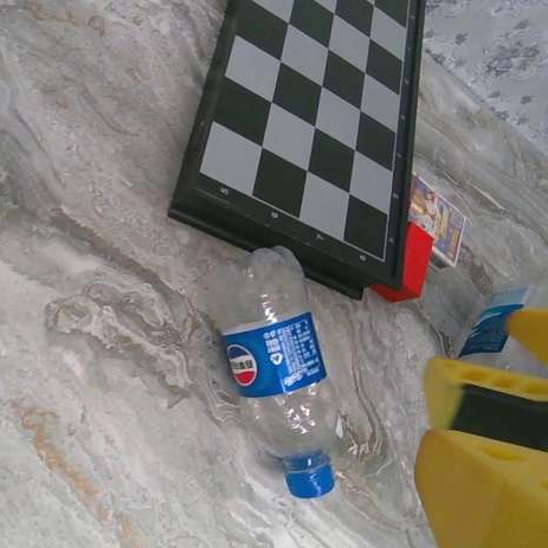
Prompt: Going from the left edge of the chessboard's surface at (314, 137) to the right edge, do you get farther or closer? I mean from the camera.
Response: farther

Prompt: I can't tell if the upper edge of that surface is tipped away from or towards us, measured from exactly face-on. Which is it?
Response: away from us

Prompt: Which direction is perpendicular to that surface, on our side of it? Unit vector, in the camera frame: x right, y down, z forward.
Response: x=0.58, y=-0.23, z=-0.78

